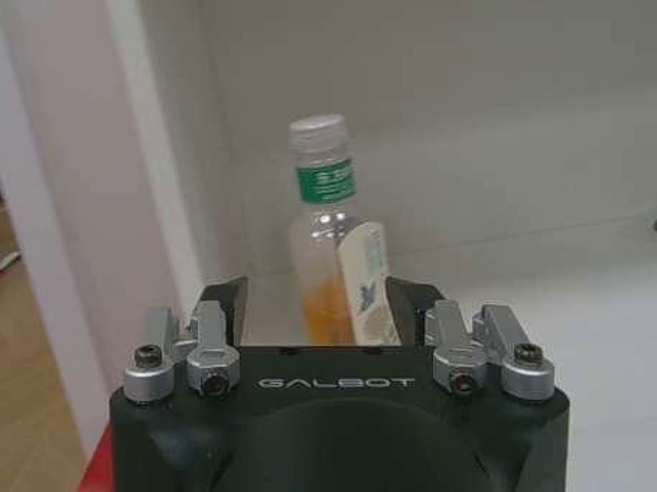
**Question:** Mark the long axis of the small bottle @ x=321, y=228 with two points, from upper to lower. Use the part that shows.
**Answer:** x=321, y=116 and x=322, y=345

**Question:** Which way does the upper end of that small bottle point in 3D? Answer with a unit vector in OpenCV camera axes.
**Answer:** (0.00, -0.94, -0.33)

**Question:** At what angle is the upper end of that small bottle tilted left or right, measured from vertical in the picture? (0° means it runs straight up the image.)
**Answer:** 0 degrees

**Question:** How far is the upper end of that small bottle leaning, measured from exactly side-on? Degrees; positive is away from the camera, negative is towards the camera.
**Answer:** -18

